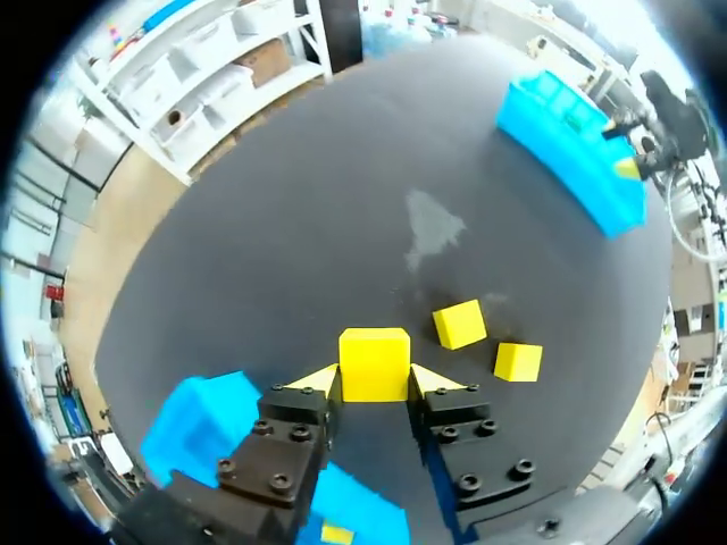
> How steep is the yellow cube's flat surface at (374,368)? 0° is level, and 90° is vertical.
9 degrees
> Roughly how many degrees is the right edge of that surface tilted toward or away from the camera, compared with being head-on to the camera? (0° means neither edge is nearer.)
1 degree toward
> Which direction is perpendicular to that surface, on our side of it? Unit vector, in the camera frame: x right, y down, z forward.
[-0.07, -0.04, -1.00]
